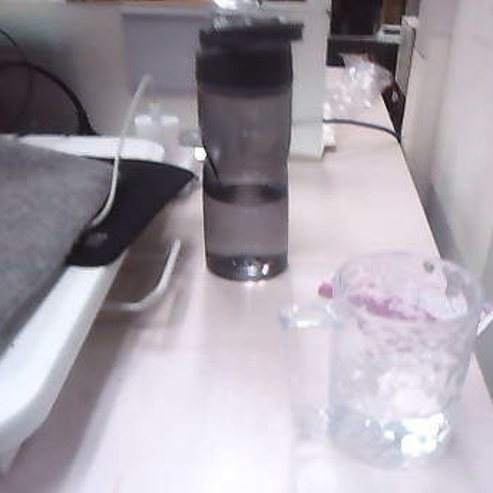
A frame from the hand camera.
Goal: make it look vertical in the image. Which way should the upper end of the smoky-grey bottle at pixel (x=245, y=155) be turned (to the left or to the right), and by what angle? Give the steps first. Ends: upper (x=243, y=16); lower (x=247, y=280)
Result: Turn it 1° right
